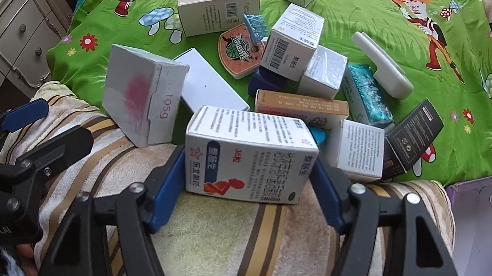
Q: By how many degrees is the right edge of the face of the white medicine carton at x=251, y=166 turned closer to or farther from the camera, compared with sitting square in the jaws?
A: 0°
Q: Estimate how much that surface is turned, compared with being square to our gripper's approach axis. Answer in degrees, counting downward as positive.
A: 0
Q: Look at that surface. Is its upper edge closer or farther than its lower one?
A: closer
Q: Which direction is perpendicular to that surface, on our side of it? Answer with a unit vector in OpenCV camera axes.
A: (-0.01, 0.47, -0.88)
